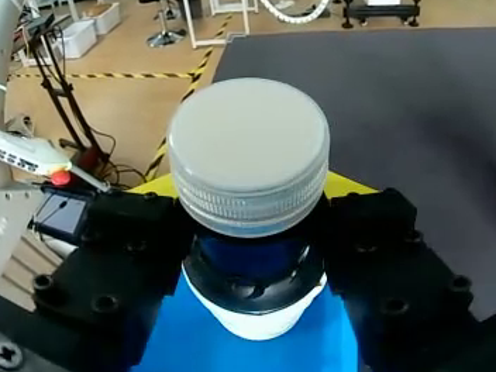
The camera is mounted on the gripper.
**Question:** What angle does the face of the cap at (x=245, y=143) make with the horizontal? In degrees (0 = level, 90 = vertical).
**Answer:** 11°

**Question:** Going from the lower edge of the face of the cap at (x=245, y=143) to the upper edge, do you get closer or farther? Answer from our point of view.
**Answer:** farther

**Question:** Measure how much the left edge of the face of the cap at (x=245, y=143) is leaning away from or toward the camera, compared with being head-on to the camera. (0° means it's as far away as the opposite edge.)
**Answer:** 4° away

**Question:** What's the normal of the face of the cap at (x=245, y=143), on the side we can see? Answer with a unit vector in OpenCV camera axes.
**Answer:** [-0.05, -0.44, -0.89]

